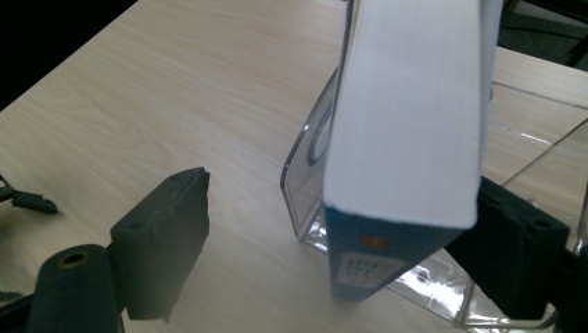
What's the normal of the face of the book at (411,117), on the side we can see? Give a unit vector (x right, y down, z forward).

(-0.07, -0.41, -0.91)

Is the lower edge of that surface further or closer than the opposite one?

Closer.

